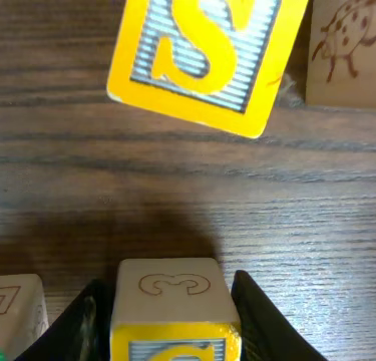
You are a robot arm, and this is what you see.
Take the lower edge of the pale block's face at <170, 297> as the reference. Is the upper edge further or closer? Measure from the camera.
Further
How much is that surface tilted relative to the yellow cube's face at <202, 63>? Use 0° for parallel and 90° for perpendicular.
86°
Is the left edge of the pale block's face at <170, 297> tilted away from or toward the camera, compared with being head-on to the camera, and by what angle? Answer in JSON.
{"direction": "toward", "degrees": 2}
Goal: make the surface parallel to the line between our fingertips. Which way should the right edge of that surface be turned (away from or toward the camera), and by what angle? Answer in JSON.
{"turn": "none", "degrees": 0}
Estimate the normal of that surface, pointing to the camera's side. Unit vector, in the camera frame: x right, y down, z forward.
(0.04, -0.96, -0.29)
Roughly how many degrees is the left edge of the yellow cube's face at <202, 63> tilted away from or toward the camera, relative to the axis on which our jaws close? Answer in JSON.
{"direction": "toward", "degrees": 4}
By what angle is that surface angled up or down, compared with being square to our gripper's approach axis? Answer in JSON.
{"direction": "up", "degrees": 12}
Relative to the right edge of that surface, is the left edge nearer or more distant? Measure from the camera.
Nearer
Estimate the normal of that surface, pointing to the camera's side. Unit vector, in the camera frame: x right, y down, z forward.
(0.16, 0.23, -0.96)
